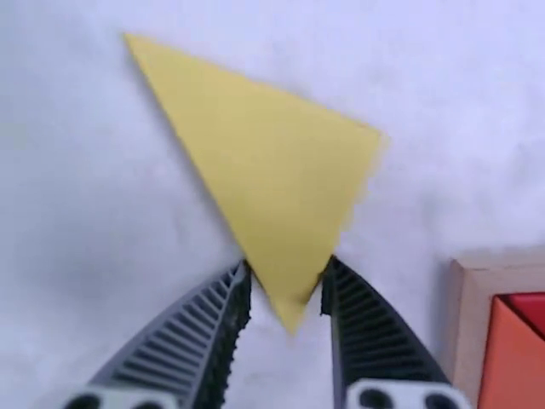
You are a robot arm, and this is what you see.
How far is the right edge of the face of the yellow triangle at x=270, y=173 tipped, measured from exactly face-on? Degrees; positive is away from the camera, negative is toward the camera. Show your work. Normal (right, down, forward): (0.02, 0.31, -0.95)
Result: 1
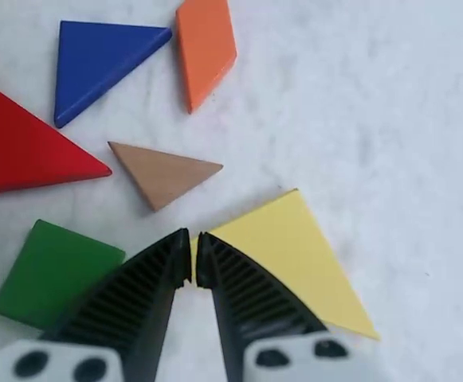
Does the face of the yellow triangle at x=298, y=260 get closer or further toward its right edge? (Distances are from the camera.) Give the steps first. Normal (right, down, forward): (0.14, -0.20, -0.97)
Result: further
